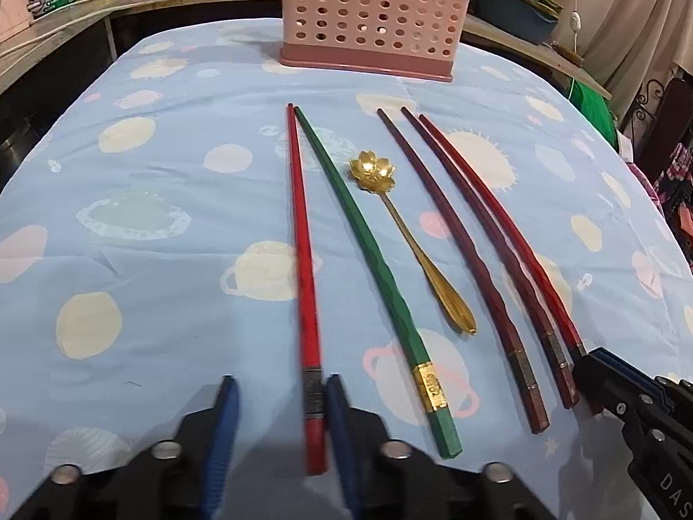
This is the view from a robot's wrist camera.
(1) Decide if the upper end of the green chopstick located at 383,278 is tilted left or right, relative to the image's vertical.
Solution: left
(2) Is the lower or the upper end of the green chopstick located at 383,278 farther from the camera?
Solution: upper
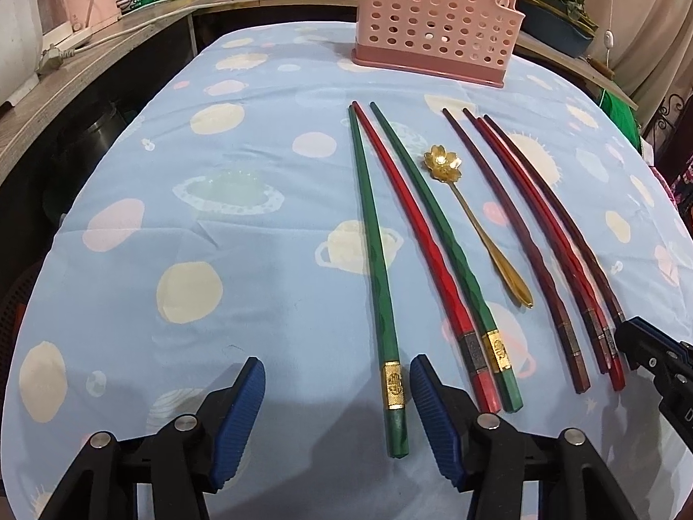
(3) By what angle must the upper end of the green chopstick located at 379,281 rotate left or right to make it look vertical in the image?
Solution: turn it right by 8 deg
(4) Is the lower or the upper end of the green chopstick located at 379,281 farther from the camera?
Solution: upper
